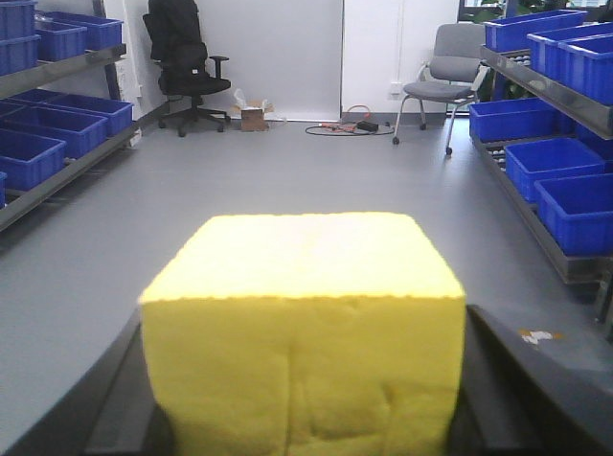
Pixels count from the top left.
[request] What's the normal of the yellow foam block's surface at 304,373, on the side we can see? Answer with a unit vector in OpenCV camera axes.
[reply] x=0.03, y=0.35, z=-0.93
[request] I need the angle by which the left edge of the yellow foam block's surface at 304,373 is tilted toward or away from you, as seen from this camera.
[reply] toward by 2 degrees
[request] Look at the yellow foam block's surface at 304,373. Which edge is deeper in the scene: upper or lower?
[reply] lower
